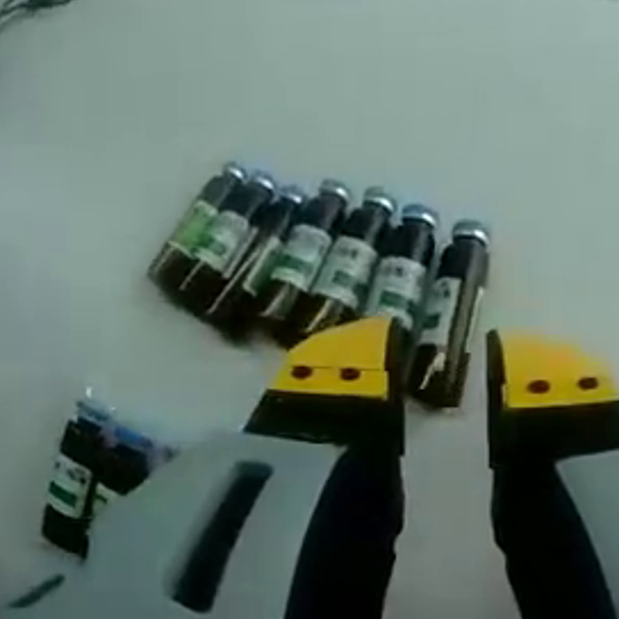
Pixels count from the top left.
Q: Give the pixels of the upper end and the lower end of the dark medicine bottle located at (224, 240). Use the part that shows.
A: (263, 172) and (188, 309)
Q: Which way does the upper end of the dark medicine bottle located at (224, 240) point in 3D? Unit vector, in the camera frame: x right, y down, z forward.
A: [0.38, -0.89, 0.24]
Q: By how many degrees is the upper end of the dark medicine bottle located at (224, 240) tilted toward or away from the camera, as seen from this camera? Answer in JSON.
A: {"direction": "away", "degrees": 17}
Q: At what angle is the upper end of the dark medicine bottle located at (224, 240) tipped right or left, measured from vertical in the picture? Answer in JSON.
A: {"direction": "right", "degrees": 28}
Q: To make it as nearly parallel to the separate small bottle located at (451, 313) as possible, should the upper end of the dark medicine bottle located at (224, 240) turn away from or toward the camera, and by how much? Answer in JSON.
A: {"turn": "away", "degrees": 1}
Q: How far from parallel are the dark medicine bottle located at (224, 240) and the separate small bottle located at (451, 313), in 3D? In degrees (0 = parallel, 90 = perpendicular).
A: 2°
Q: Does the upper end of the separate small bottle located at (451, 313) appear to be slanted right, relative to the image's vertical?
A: yep
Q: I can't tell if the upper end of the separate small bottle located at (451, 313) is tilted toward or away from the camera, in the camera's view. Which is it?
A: away
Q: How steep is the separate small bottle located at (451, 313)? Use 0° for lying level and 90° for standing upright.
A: 0°
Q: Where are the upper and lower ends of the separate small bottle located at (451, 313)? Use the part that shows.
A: (472, 220) and (429, 405)
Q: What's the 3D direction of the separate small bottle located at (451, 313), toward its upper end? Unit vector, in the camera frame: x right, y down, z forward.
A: [0.35, -0.90, 0.26]
